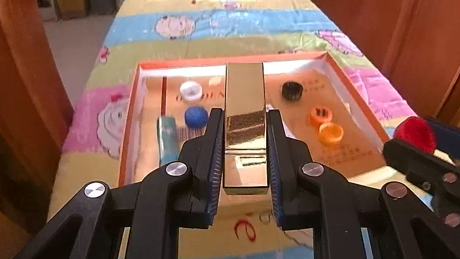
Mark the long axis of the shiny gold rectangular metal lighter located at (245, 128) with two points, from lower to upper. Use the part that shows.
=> (245, 194) and (245, 62)
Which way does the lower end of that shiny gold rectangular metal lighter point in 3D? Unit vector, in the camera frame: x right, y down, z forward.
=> x=-0.03, y=0.91, z=-0.41
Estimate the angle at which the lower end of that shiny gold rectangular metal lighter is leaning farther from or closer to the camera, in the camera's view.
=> Closer by 26 degrees
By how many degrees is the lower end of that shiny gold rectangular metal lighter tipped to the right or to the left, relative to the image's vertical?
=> 0 degrees
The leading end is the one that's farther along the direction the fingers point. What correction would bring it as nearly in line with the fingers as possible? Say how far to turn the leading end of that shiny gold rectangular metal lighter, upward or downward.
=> Turn it down by 33 degrees
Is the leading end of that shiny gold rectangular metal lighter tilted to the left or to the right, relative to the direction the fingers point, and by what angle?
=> 0 degrees
